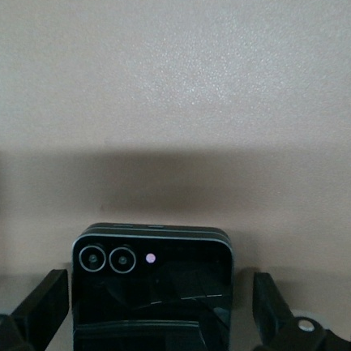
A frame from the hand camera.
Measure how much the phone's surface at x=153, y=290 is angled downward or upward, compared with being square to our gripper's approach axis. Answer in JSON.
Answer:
{"direction": "down", "degrees": 1}
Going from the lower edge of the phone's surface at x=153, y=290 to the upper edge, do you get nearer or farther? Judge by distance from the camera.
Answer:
Nearer
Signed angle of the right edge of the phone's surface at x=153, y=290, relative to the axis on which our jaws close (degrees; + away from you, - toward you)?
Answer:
0
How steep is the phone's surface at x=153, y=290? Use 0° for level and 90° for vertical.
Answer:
2 degrees
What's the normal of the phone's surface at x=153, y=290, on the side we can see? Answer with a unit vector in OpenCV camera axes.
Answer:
x=-0.01, y=0.15, z=-0.99
